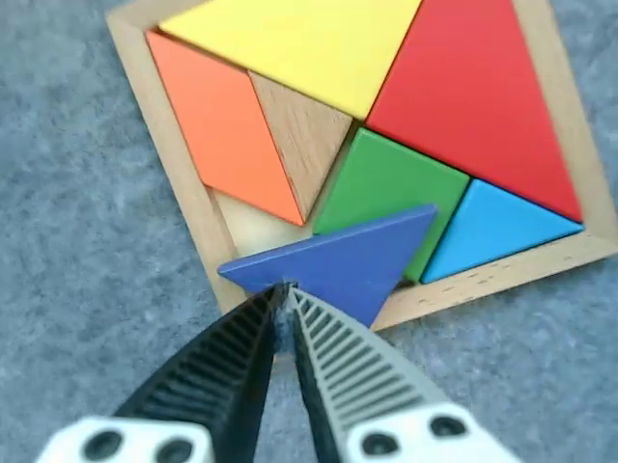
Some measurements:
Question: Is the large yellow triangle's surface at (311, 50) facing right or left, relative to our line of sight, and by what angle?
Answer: 7° left

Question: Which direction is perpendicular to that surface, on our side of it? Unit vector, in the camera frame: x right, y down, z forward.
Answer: x=-0.11, y=0.08, z=-0.99

